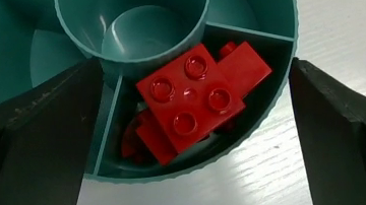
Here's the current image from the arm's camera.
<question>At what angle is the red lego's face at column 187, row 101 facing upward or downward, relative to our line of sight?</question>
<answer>9° up</answer>
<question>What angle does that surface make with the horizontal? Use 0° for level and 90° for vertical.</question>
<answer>0°</answer>
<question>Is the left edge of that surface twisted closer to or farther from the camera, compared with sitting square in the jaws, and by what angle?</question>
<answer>5° closer</answer>
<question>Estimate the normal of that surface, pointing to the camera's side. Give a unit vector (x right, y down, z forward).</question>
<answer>x=0.01, y=-0.15, z=-0.99</answer>
